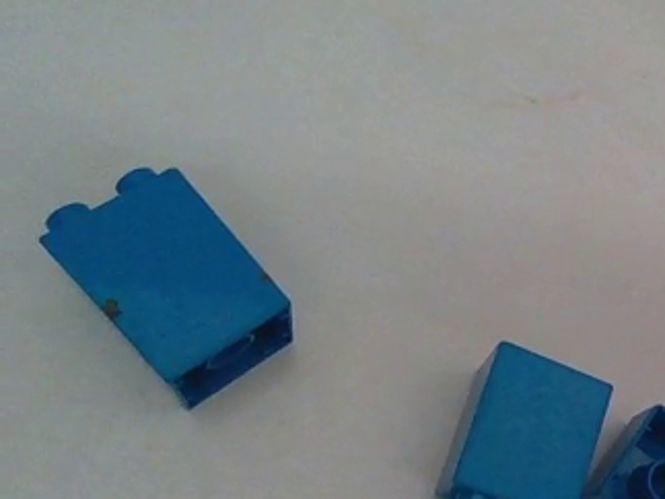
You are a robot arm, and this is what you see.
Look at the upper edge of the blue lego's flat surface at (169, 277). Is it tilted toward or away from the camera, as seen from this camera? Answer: Away
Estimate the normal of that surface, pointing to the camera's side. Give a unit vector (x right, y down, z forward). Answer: x=0.04, y=-0.36, z=-0.93
